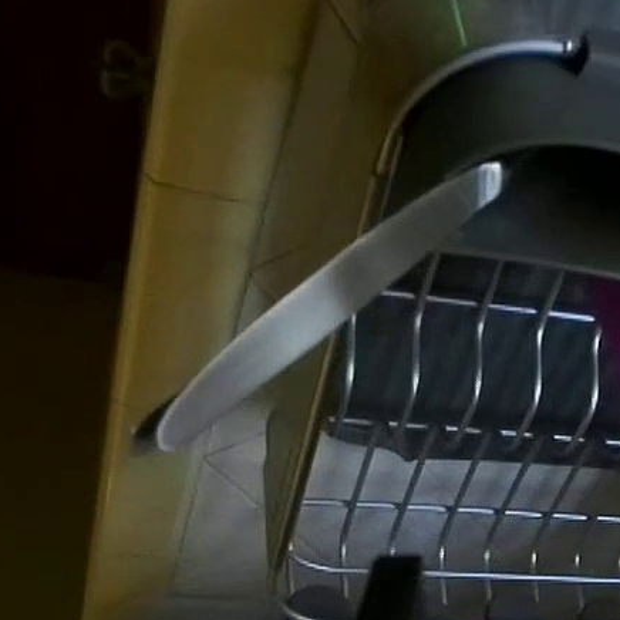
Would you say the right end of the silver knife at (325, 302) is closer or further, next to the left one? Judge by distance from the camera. Further
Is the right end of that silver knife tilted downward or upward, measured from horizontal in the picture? Up
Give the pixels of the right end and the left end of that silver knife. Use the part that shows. (503, 162) and (145, 443)
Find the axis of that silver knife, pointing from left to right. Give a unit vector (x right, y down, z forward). x=0.69, y=-0.54, z=0.48
